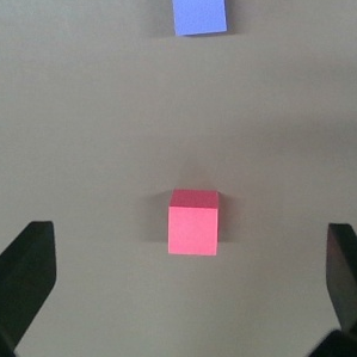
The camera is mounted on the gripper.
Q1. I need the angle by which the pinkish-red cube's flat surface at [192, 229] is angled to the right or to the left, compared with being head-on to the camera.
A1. 3° left.

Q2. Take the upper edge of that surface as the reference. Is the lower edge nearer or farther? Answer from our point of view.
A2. Farther.

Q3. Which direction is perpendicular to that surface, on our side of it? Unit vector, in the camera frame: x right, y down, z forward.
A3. x=-0.07, y=0.32, z=-0.94

